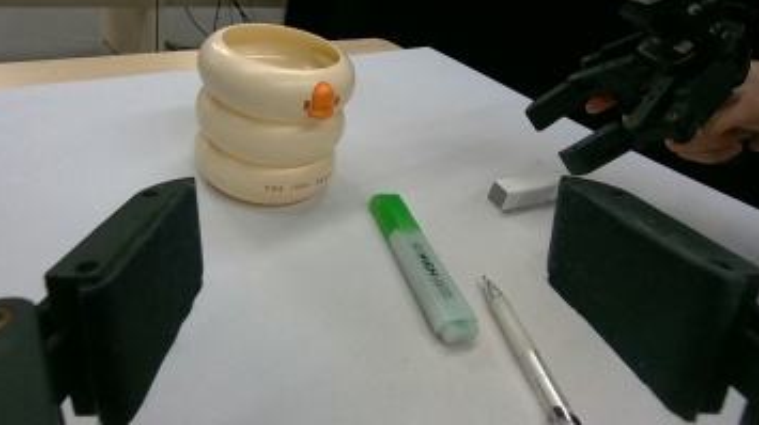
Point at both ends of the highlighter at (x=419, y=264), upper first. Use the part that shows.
(x=378, y=193) and (x=464, y=342)
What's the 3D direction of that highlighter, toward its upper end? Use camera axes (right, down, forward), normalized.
x=-0.35, y=-0.63, z=0.70
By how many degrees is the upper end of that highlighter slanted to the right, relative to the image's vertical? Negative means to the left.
-30
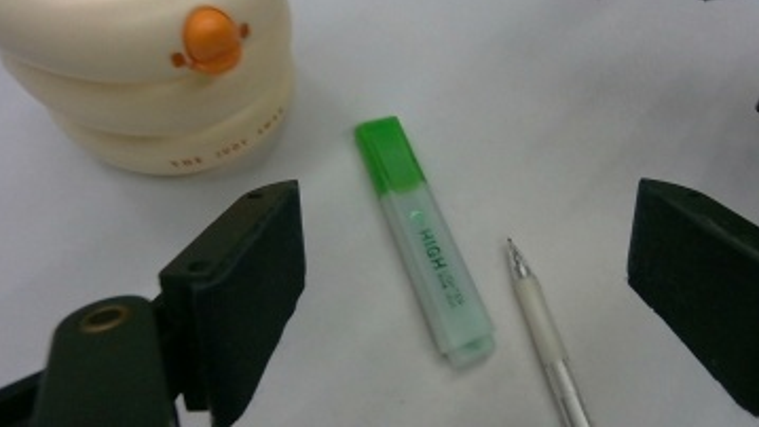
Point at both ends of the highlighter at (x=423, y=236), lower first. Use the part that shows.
(x=474, y=361) and (x=375, y=119)
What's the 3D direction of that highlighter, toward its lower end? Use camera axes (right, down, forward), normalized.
x=0.34, y=0.88, z=-0.32
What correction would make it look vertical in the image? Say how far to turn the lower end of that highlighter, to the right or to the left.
Turn it left by 22°
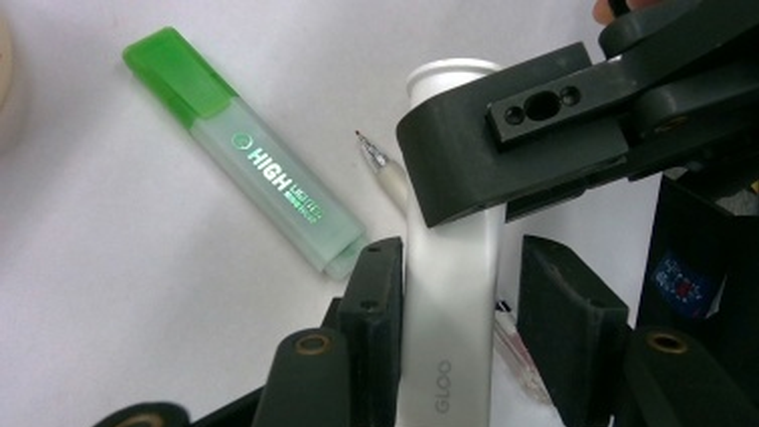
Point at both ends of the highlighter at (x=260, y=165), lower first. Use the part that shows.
(x=355, y=267) and (x=141, y=37)
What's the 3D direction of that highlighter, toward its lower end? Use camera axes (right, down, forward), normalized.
x=0.68, y=0.72, z=-0.14
